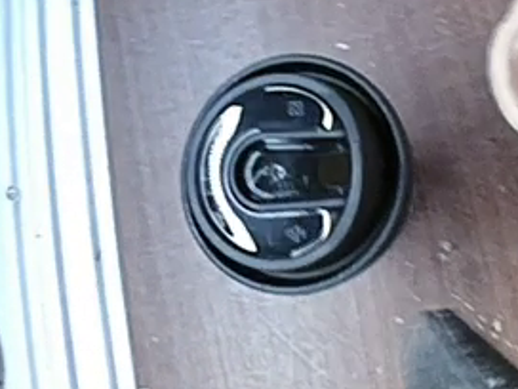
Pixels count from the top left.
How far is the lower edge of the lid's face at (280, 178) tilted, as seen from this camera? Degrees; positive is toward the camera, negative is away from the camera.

4

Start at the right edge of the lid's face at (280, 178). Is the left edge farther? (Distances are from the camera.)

Yes

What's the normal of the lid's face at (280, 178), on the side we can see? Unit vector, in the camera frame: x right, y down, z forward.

x=-0.38, y=-0.04, z=-0.92

